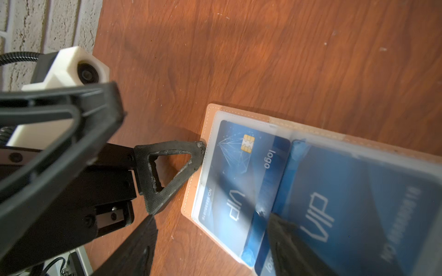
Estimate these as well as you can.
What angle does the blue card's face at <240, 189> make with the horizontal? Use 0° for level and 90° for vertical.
3°
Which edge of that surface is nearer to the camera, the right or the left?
Right
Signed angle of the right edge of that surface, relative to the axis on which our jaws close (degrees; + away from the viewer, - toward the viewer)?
-37
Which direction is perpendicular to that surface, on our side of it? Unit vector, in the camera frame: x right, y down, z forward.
x=-0.57, y=-0.06, z=-0.82
